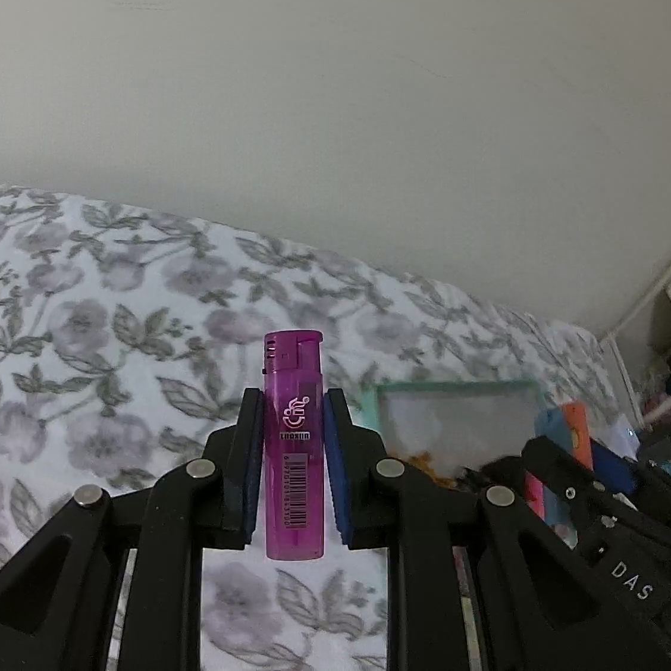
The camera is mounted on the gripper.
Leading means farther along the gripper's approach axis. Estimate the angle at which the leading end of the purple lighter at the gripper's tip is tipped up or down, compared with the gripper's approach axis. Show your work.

Ends: upper (290,330); lower (297,561)
Axis, lower to upper (right, down, forward): (-0.05, -0.99, 0.11)
Fingers: (-0.13, -0.34, 0.93)
Result: Up by 64°

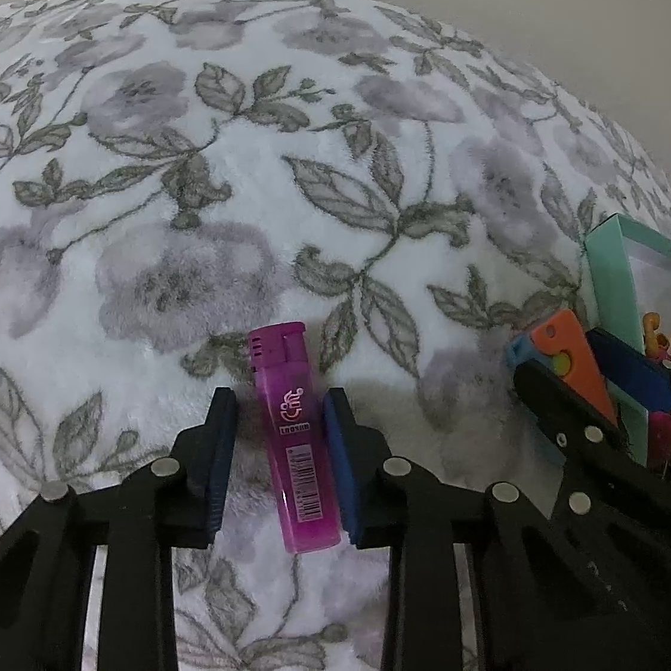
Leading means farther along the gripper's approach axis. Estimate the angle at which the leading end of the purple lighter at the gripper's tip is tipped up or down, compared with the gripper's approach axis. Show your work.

Ends: upper (274,324); lower (314,550)
Axis, lower to upper (right, down, forward): (-0.20, -0.96, 0.18)
Fingers: (-0.17, -0.34, 0.92)
Result: Up by 58°

